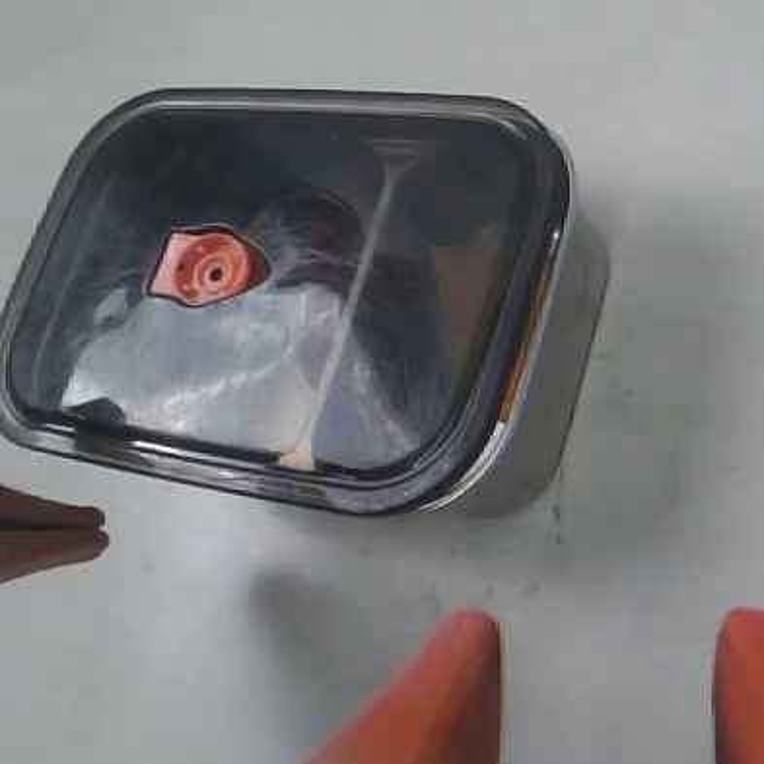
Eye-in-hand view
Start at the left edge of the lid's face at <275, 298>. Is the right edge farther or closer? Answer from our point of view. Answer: Closer
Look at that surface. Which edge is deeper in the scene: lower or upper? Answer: Upper
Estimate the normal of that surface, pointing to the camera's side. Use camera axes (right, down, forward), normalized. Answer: x=-0.53, y=-0.33, z=-0.78
